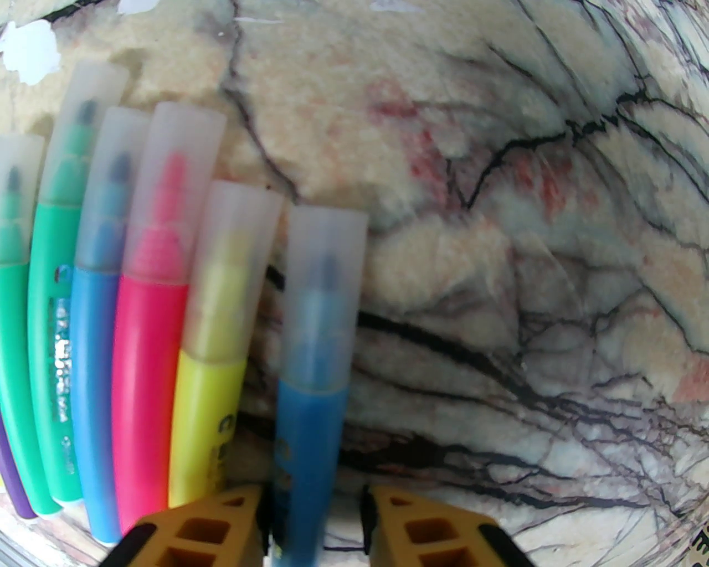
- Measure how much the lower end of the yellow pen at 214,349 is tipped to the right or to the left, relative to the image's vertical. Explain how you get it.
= Ends: lower 193,511; upper 250,186
Result: Left by 10 degrees.
